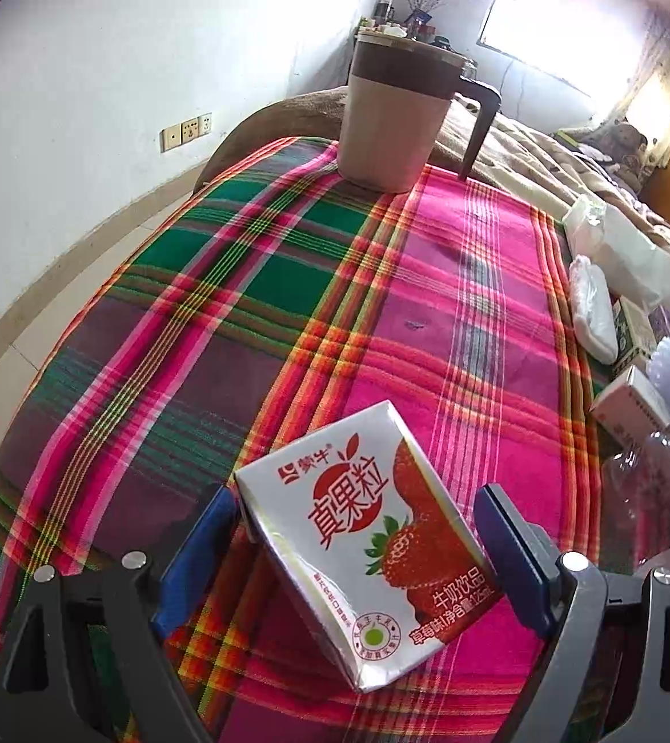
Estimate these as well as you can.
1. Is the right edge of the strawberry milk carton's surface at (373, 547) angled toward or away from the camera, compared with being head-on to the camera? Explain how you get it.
Normal (right, down, forward): (0.12, -0.53, -0.84)
Result: Away from the camera.
